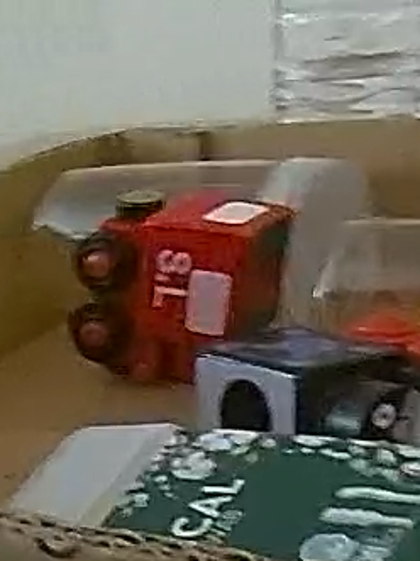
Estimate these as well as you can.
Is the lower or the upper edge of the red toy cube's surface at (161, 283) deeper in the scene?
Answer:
Lower.
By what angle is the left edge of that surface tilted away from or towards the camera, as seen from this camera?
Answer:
Away by 32 degrees.
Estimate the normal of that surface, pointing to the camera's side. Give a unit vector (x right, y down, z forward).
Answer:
[-0.48, 0.26, -0.83]
